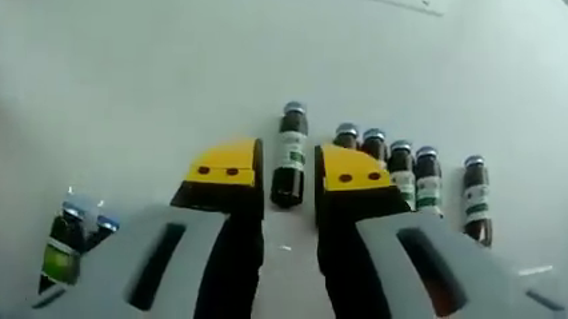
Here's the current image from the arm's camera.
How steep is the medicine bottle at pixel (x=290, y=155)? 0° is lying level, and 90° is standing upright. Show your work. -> Ends: upper (x=295, y=101); lower (x=285, y=209)
Axis, lower to upper (right, down, forward): [0.10, -0.89, 0.45]
Up: [0.08, -0.46, -0.88]
Result: 1°
